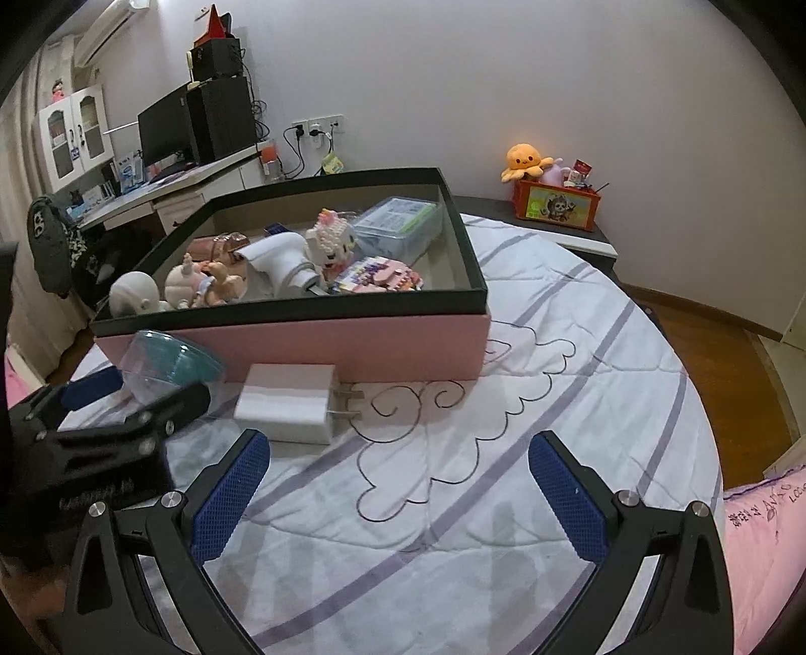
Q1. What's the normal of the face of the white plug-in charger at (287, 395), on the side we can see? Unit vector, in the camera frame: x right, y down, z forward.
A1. x=-0.02, y=-0.72, z=-0.69

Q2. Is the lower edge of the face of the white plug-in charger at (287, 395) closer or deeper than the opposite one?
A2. closer

